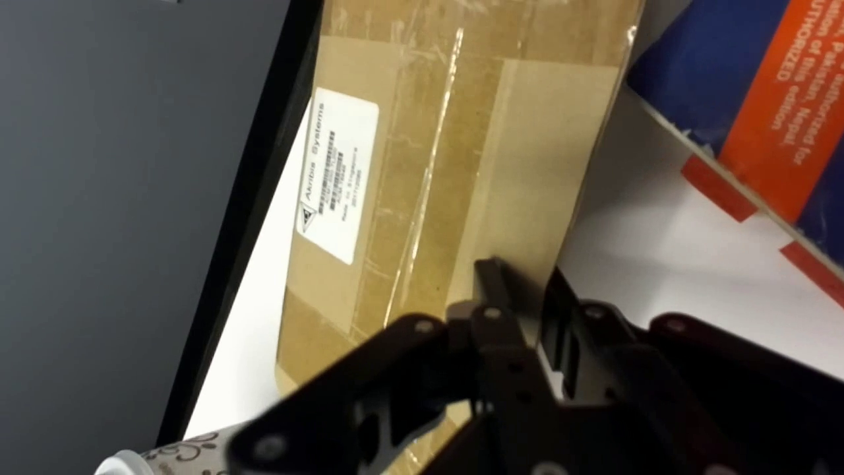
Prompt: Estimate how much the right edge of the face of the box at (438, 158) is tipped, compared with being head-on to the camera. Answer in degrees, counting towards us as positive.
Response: 41

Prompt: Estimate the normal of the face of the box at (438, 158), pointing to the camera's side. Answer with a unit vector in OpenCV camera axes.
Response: x=-0.68, y=0.09, z=-0.73

